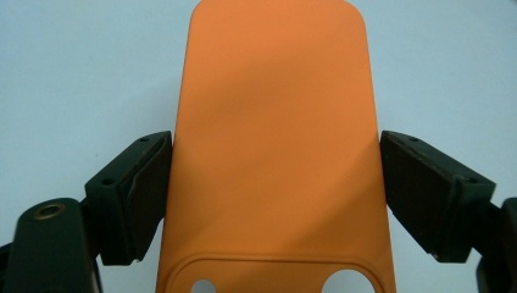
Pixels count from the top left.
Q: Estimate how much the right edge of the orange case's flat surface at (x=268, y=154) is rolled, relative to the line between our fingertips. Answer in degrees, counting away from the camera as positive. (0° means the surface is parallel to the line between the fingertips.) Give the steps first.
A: Normal (right, down, forward): x=0.05, y=-0.25, z=-0.97
Line between the fingertips: x=1.00, y=0.00, z=0.00
Result: 3
